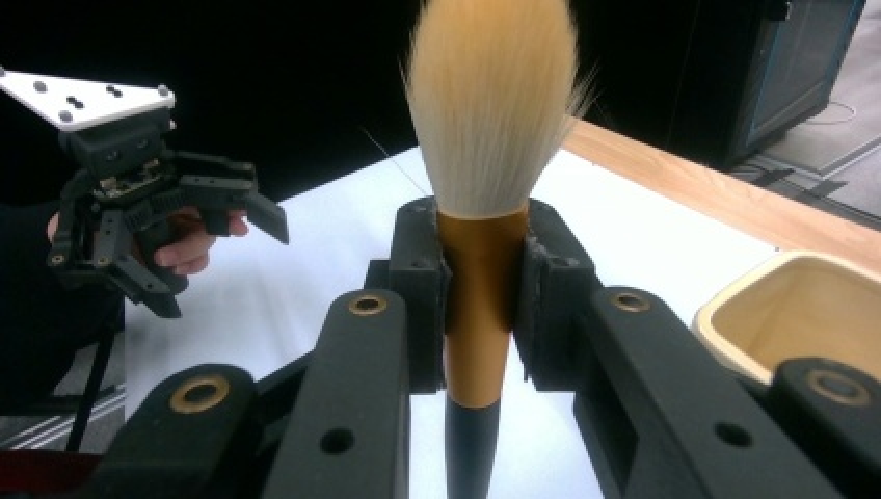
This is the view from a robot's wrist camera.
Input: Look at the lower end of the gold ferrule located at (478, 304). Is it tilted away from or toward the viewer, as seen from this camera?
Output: Away
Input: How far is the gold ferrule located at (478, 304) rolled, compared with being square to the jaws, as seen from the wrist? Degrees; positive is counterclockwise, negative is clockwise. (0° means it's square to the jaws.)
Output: -1
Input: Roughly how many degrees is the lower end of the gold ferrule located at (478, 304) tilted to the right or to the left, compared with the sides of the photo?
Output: 4° left
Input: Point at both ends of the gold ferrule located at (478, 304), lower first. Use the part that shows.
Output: (471, 407) and (485, 206)
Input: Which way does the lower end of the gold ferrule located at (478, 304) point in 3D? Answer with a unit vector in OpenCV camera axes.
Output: [-0.02, 0.89, 0.46]
